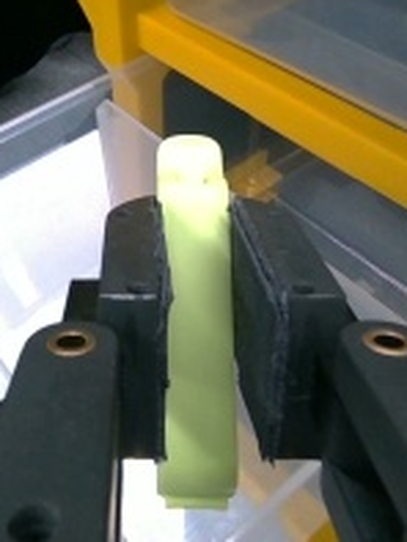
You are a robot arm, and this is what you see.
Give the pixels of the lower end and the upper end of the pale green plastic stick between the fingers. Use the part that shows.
[206, 507] and [194, 135]
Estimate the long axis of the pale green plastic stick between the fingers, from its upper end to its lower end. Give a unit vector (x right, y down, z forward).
x=0.03, y=0.97, z=-0.23
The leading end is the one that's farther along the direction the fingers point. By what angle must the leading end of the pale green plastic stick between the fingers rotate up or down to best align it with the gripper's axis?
Turn it 53 degrees down
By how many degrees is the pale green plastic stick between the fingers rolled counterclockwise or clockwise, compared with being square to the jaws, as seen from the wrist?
0 degrees
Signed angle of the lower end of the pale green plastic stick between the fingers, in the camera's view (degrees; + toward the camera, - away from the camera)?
11
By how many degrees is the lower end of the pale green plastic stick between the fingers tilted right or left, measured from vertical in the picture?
2 degrees right
